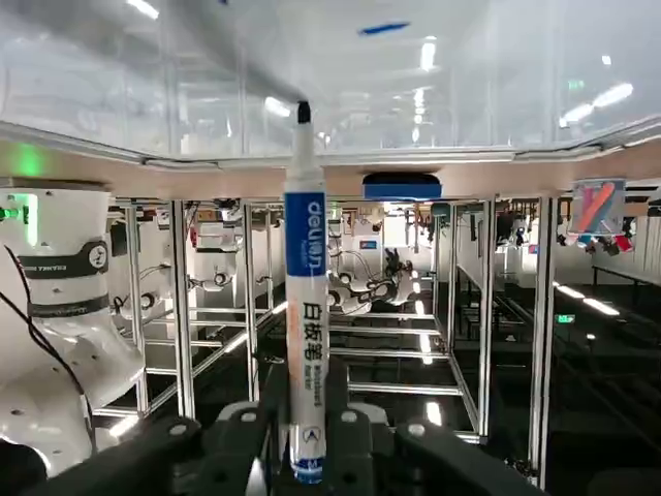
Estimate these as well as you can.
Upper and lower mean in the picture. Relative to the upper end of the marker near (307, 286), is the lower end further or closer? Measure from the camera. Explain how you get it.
Ends: lower (311, 483); upper (304, 101)
Axis, upper to lower (right, down, forward): x=0.01, y=0.99, z=0.11
Result: Further

